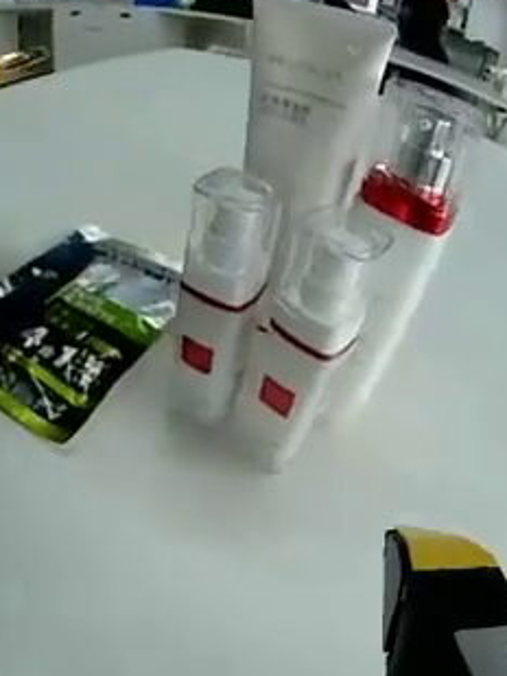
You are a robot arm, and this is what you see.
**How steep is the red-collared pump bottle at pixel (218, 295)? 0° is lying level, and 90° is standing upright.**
83 degrees

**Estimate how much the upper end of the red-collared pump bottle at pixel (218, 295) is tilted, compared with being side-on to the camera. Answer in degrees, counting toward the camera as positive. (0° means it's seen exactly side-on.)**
34

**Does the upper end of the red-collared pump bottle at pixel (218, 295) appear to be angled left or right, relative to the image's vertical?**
right

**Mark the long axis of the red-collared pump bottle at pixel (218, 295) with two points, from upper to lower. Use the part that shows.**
(237, 169) and (196, 421)

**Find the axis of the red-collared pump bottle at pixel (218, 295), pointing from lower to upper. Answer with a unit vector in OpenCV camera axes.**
x=0.19, y=-0.79, z=-0.58

